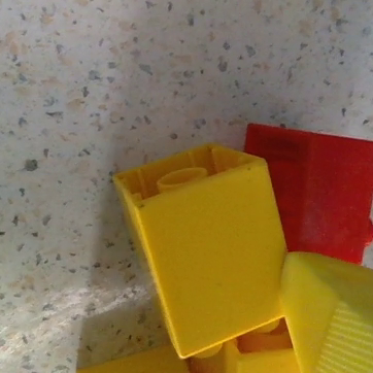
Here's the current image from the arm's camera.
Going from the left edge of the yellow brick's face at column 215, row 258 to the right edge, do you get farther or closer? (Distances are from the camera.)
Farther

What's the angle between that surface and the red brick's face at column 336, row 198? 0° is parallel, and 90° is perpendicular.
3°

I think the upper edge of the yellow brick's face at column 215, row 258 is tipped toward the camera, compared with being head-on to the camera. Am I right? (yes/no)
Yes

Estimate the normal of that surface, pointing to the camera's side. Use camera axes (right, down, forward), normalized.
[0.28, 0.22, -0.94]

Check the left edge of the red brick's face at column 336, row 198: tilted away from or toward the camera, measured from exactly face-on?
Toward the camera

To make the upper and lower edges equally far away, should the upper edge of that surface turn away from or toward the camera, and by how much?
Turn it 17° away from the camera

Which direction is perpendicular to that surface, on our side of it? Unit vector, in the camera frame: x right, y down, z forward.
[0.32, 0.22, -0.92]

